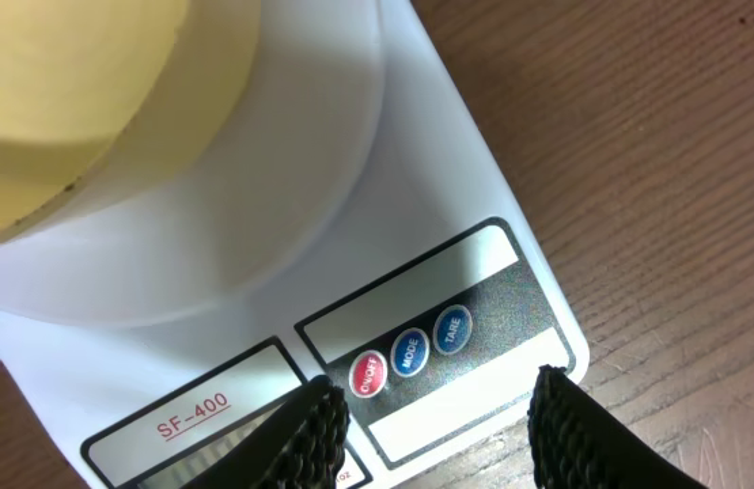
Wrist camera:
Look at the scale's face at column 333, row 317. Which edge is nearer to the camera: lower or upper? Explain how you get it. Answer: Normal (right, down, forward): [-0.06, 0.15, -0.99]
Result: Upper
